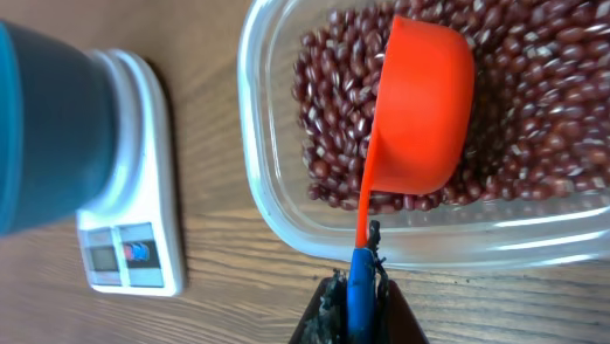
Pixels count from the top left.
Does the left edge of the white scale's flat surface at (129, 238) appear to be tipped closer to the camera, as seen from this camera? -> no
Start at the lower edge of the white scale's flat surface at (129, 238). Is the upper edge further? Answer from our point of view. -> no
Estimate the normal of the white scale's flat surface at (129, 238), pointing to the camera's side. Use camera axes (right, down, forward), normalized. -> [-0.67, 0.12, -0.74]
